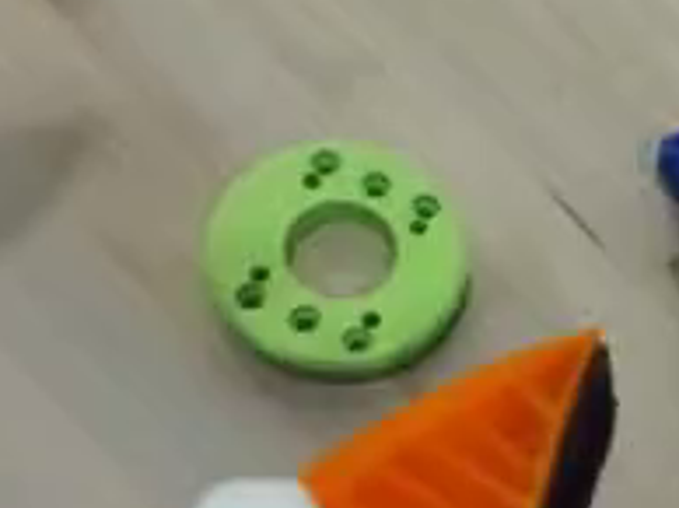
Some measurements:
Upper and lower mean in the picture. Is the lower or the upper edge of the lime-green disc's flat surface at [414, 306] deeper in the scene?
the upper edge
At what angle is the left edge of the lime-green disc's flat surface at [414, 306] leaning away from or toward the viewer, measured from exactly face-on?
3° toward the viewer
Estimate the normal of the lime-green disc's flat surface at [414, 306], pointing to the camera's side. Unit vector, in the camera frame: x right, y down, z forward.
(0.00, -0.36, -0.93)
